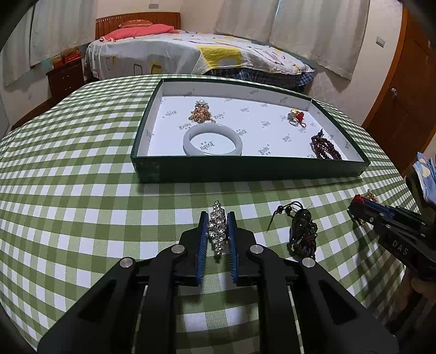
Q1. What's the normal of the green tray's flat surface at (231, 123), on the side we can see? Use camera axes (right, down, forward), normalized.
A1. [0.15, -0.63, -0.76]

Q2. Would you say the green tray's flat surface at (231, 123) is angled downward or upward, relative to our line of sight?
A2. up

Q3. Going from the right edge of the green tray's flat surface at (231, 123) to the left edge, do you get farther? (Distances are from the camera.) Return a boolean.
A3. false

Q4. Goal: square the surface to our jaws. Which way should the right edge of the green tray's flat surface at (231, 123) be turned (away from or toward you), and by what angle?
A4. turn it 8 deg toward me

